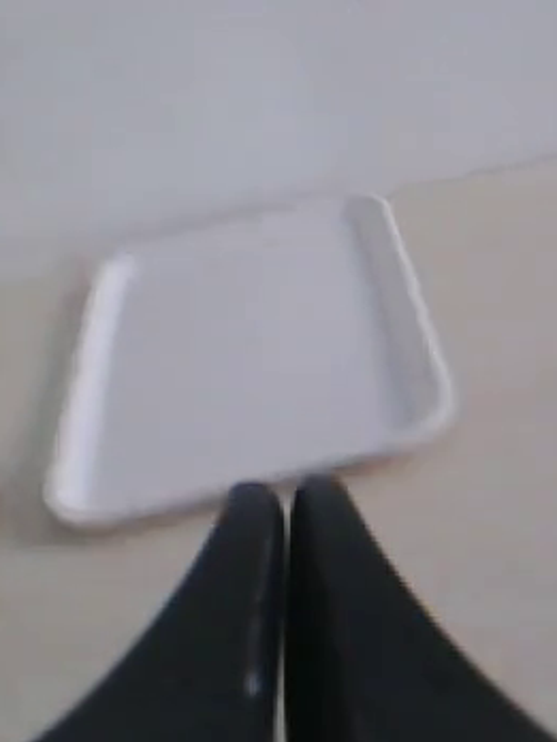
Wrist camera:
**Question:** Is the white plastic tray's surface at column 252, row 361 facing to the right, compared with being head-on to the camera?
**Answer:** no

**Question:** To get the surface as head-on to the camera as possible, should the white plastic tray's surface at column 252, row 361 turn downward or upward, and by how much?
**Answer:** turn it down by 57°

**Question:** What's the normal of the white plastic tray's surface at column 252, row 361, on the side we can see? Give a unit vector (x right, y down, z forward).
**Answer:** x=-0.27, y=-0.80, z=-0.54

